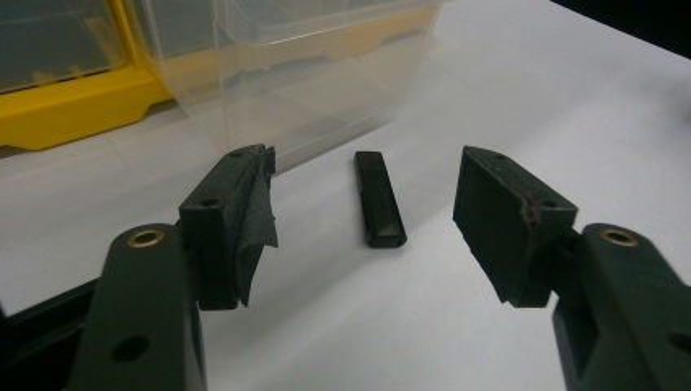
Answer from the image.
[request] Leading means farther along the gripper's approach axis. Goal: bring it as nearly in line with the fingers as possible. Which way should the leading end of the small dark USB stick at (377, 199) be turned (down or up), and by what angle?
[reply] Turn it 32 deg down.
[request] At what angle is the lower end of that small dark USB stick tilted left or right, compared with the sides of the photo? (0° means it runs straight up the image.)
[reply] 12 deg right.
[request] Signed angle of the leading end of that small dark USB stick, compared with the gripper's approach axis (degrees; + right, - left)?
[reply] -7
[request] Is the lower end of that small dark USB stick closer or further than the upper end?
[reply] Closer.
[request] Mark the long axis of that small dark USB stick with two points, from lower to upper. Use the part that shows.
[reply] (388, 249) and (367, 150)
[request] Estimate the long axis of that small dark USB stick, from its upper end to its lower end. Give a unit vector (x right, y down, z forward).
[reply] x=0.11, y=0.76, z=-0.65
